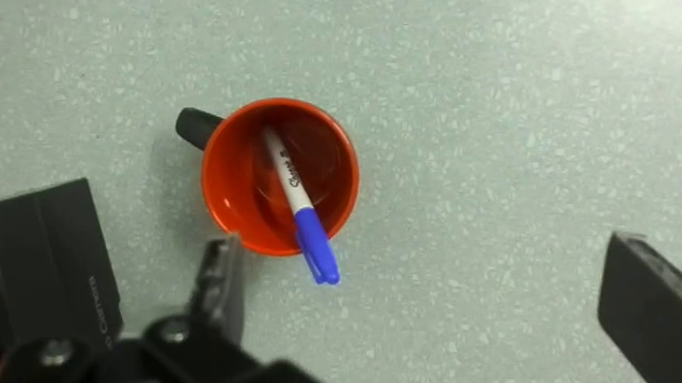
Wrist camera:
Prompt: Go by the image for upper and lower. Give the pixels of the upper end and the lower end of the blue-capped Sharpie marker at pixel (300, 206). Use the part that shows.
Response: (269, 127) and (331, 286)

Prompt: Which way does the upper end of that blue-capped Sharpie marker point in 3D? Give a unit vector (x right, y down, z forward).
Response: x=-0.30, y=-0.66, z=0.68

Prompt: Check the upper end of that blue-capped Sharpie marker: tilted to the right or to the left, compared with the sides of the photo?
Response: left

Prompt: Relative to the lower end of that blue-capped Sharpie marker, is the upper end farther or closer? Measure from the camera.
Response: farther

